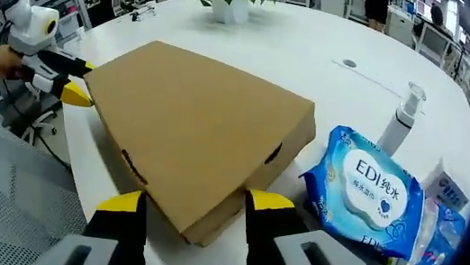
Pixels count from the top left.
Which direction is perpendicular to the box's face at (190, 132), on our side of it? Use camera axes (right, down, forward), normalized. x=0.00, y=-0.69, z=-0.73
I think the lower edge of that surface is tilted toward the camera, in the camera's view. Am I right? Yep.
